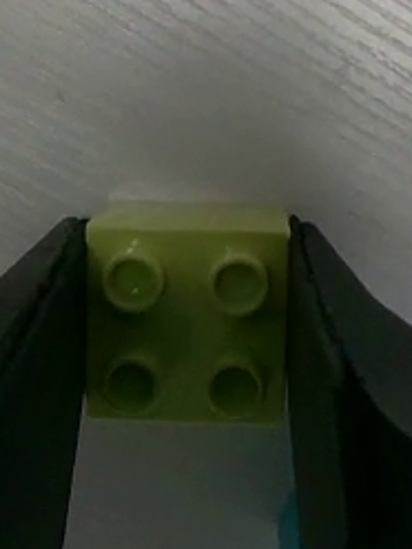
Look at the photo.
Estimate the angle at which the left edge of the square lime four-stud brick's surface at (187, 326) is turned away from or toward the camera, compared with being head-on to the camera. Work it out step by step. Normal (right, down, forward): [0.01, 0.24, -0.97]
Result: away by 1 degree
